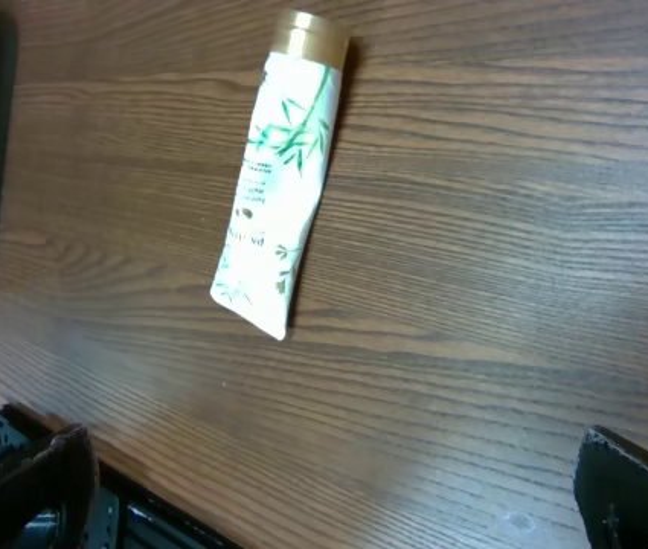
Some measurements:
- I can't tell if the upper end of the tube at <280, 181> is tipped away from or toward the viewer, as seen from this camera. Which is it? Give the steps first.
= Ends: upper <320, 18>; lower <243, 332>
Axis, lower to upper (right, down, forward): [0.26, -0.91, -0.32]
Result: toward
